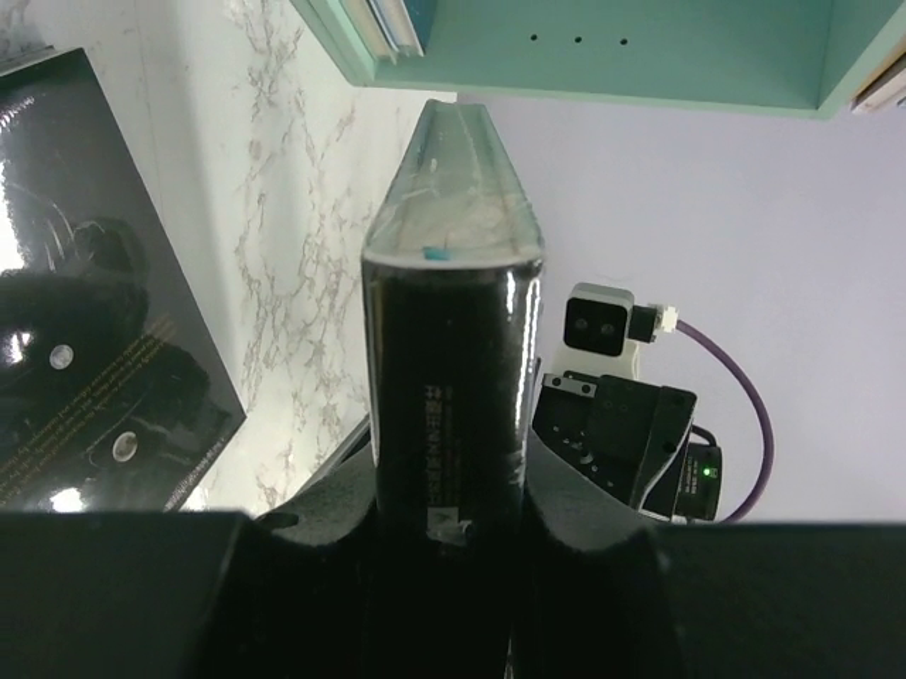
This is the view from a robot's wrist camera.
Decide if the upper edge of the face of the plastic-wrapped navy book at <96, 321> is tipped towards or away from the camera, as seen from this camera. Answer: towards
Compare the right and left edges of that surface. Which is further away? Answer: right
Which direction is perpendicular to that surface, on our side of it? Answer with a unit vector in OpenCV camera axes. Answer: (0.96, 0.15, -0.23)
